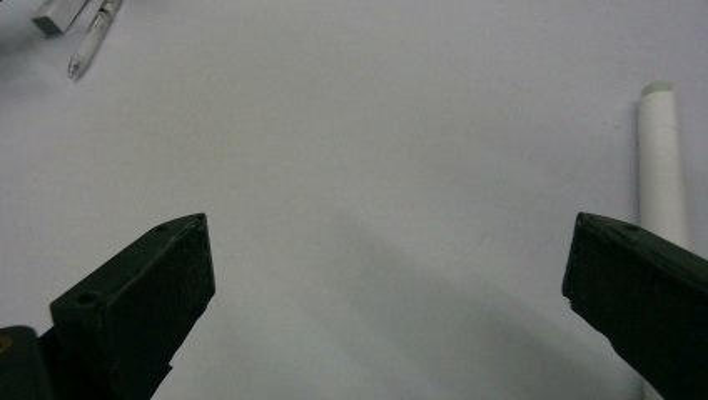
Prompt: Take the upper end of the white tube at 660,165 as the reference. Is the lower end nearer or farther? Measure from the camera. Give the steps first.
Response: Ends: lower 664,247; upper 656,82
Axis, upper to lower (right, down, forward): (-0.35, 0.82, -0.46)
Result: Nearer

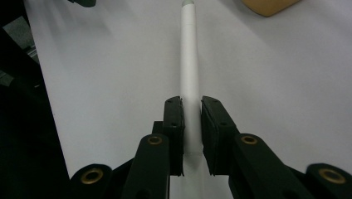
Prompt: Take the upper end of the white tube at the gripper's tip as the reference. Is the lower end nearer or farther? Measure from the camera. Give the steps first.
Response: Ends: lower 195,198; upper 187,0
Axis, upper to lower (right, down, forward): (0.01, 0.94, -0.35)
Result: Nearer

